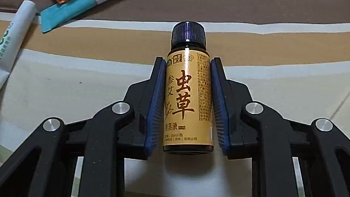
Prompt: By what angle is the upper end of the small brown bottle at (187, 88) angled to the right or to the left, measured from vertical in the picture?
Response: 1° to the right

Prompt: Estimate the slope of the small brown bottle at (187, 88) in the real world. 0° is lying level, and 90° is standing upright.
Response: 2°

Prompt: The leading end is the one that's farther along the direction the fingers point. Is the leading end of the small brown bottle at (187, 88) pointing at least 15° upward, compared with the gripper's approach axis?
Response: yes

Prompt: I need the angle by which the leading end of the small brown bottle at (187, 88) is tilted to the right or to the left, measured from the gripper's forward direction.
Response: 0°

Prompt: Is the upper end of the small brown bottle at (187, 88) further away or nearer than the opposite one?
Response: further away

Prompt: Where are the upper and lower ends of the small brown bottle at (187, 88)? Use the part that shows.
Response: (187, 21) and (186, 154)

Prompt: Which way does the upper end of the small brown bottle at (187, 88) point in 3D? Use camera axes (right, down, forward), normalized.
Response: x=0.04, y=-0.94, z=0.35

